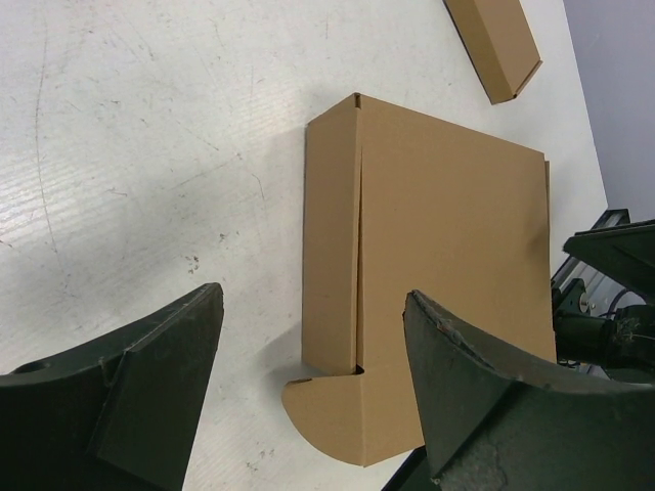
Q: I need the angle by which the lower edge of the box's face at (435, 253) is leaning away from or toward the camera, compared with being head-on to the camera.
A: toward by 2 degrees
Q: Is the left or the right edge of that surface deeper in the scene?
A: right
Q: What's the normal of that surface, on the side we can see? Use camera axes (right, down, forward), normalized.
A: x=0.58, y=-0.04, z=-0.82
